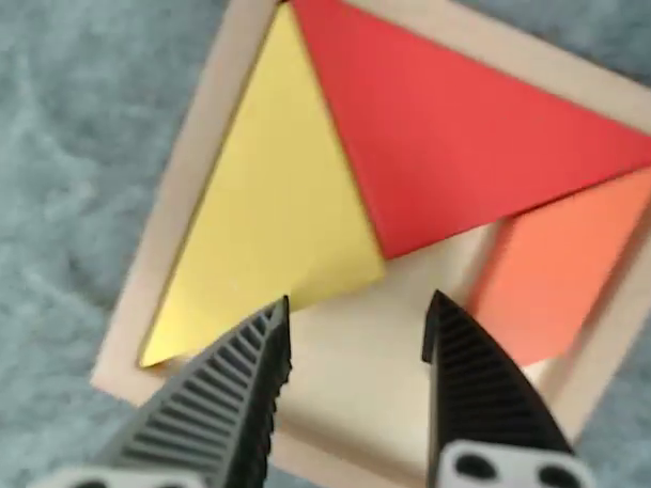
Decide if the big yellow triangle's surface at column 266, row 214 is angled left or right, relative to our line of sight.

left

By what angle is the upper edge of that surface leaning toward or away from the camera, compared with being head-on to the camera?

7° toward

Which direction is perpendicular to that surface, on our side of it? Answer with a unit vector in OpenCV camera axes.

[-0.12, 0.18, -0.98]

